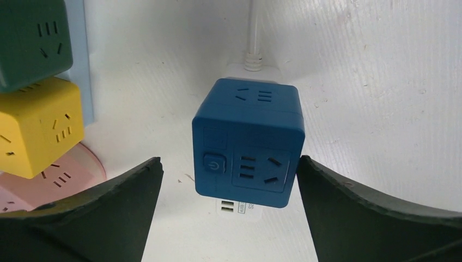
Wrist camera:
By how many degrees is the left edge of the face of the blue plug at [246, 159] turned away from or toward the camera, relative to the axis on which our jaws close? away by 10°
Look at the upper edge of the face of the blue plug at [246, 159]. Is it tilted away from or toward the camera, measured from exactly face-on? toward
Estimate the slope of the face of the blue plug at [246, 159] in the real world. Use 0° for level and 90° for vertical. 3°
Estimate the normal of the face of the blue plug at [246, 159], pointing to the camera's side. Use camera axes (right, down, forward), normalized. x=-0.16, y=0.47, z=-0.87
